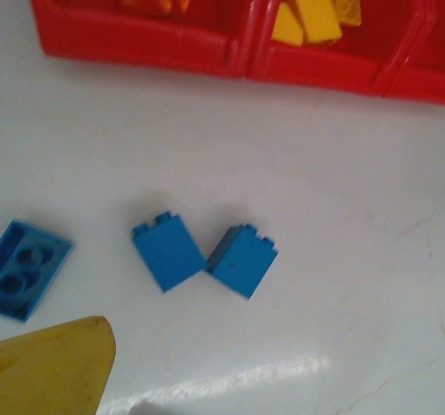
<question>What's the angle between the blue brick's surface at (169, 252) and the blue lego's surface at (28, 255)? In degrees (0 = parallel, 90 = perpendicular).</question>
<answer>5 degrees.</answer>
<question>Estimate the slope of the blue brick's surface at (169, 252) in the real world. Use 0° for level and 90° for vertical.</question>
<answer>1 degree.</answer>
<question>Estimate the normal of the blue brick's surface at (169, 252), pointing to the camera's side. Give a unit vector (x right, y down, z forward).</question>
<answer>[0.27, -0.06, -0.96]</answer>
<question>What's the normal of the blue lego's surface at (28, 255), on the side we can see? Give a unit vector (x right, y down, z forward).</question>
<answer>[0.35, -0.02, -0.94]</answer>
